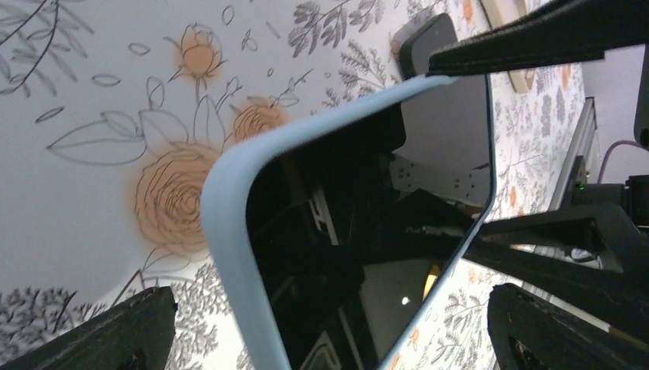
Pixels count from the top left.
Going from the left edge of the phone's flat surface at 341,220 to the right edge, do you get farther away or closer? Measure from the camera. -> Farther away
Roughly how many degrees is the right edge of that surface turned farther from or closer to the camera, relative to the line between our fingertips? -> Farther by 50°
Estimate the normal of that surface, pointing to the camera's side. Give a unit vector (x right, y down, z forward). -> (0.76, 0.05, -0.65)
